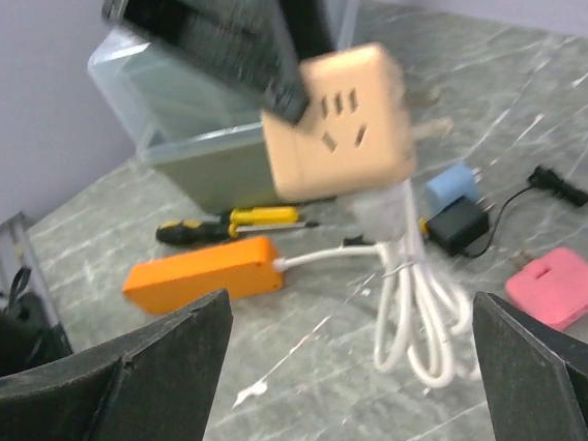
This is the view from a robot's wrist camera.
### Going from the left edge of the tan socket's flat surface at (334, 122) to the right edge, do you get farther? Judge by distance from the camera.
No.

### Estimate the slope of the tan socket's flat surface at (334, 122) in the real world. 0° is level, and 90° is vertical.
48 deg.

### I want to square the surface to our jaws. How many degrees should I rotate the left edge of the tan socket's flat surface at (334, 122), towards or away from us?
Turn it towards us by 11 deg.

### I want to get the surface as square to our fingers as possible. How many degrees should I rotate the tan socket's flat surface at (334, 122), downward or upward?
Turn it down by 40 deg.

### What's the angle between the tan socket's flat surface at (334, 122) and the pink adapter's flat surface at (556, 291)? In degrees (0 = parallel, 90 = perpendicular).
48 deg.

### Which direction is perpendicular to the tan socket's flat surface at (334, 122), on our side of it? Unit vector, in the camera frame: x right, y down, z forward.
(-0.36, 0.11, -0.93)

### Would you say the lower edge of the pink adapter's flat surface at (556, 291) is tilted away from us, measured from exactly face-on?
No.

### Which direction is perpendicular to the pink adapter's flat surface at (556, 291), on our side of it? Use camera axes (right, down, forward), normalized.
(-0.40, -0.65, -0.64)

